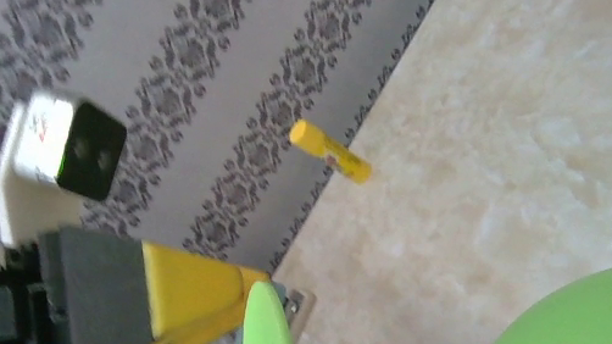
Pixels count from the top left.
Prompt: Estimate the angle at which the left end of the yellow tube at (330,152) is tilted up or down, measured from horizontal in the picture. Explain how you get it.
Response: Ends: left (292,127); right (368,177)
Result: up by 34 deg

